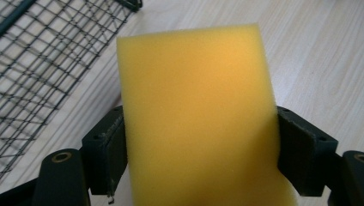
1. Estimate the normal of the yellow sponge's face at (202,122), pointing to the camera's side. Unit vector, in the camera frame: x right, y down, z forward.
x=0.04, y=-0.07, z=-1.00
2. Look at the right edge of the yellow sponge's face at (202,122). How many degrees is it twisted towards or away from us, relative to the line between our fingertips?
away by 3°
